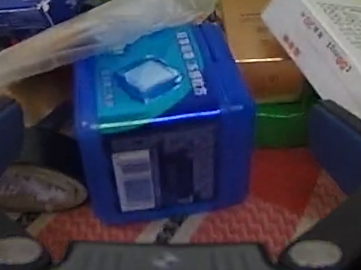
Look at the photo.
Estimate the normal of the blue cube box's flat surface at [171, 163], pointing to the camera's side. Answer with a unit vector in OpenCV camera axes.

(0.19, 0.67, -0.72)

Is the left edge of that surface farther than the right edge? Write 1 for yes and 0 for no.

0

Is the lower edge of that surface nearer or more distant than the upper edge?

more distant

